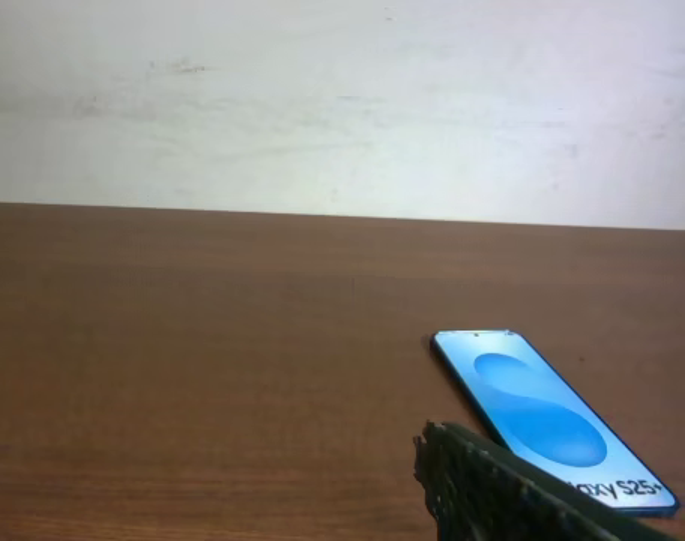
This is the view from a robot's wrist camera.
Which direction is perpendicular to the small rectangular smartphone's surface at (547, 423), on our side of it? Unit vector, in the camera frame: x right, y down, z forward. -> x=0.14, y=-0.86, z=-0.49
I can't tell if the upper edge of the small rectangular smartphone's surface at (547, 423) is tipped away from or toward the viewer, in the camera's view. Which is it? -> Away from the viewer
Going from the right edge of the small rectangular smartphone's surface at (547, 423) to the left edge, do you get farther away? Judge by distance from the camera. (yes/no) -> No
